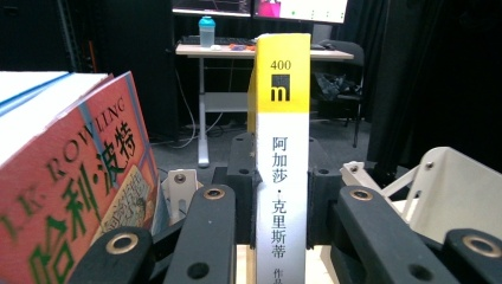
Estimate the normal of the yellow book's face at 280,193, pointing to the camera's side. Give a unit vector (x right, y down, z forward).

(0.03, 0.10, -0.99)

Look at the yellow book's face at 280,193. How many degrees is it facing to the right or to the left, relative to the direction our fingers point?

1 deg right

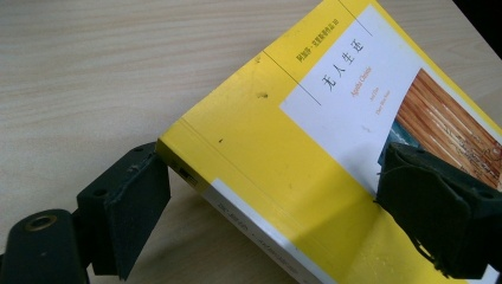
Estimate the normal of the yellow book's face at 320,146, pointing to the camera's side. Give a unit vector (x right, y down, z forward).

(0.36, -0.31, -0.88)

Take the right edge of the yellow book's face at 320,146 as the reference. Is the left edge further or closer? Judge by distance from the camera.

closer

